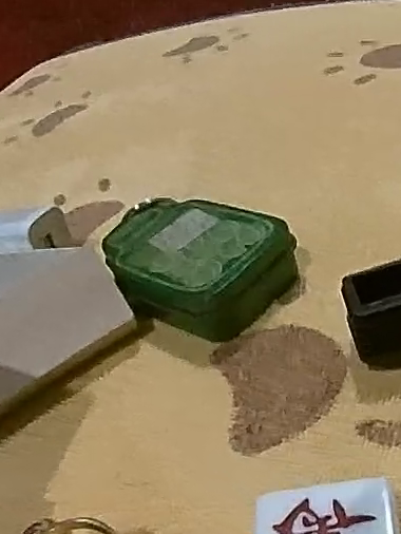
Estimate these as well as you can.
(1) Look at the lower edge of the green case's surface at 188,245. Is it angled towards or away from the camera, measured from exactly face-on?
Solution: Towards.
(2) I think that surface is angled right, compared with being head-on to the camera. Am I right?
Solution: No.
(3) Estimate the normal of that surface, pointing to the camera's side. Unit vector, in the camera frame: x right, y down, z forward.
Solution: x=-0.34, y=-0.75, z=-0.56
